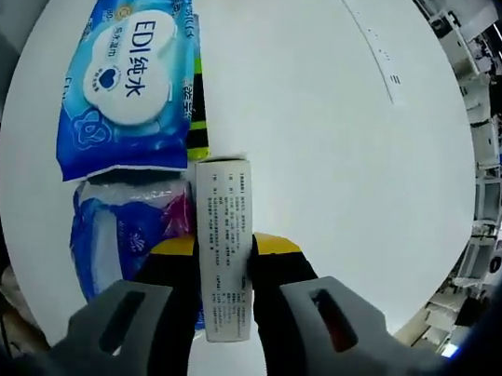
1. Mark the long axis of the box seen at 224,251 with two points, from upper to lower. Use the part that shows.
221,159 and 228,341
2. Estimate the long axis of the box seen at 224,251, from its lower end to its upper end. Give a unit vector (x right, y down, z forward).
(-0.06, -0.99, 0.13)
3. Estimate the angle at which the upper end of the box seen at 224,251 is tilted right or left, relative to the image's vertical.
2 degrees left.
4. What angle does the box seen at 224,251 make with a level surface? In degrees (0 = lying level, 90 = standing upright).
9 degrees.
